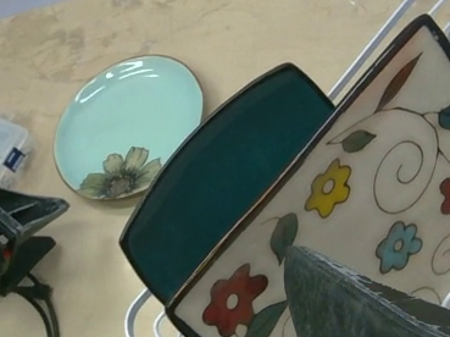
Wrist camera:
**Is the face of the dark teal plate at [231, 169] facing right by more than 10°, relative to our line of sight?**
yes

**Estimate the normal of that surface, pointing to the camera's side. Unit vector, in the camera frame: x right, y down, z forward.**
(0.51, 0.31, -0.80)

